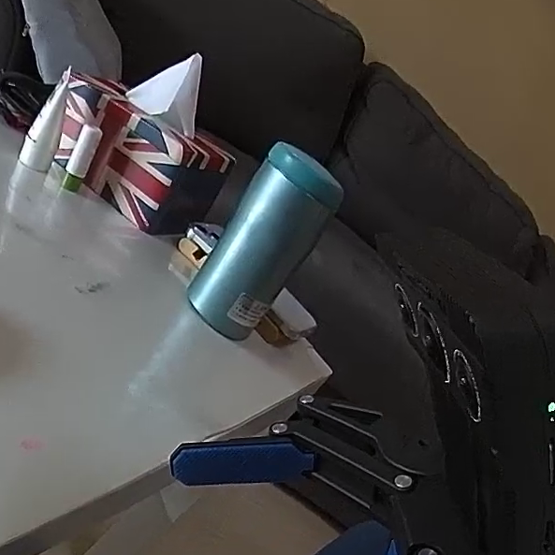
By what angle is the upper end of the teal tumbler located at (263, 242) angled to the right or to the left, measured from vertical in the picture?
33 degrees to the right
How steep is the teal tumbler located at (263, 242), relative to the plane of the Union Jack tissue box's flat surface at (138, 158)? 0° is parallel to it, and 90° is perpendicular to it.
1 degree
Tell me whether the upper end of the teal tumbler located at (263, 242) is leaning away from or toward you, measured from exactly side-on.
toward me
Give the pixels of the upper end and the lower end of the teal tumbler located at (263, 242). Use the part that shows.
(314, 159) and (207, 323)
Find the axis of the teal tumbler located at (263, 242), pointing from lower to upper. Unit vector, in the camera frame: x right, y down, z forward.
(0.60, -0.75, -0.29)
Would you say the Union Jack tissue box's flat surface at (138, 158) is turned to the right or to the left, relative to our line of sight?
to the left
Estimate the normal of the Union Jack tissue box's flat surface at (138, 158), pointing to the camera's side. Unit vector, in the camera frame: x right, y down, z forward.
(-0.35, 0.10, -0.93)
